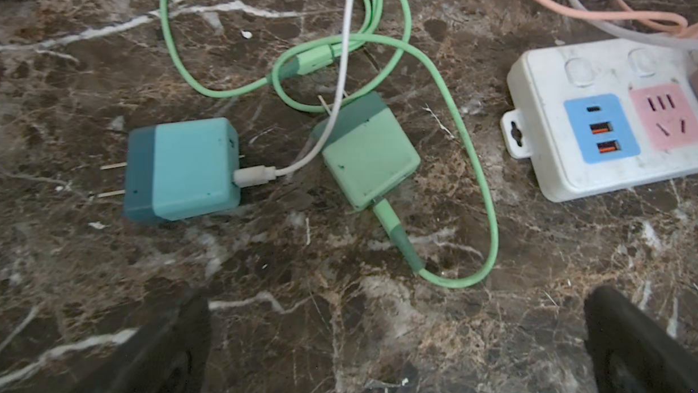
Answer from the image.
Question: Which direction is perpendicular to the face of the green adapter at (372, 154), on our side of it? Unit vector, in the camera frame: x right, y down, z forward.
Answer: x=0.02, y=-0.13, z=-0.99

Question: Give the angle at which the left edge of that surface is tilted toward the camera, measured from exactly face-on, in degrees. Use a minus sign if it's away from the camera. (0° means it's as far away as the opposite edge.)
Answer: 4

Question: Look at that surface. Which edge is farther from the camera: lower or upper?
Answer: The upper edge

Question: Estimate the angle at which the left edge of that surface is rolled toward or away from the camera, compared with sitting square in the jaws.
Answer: Toward the camera by 7°

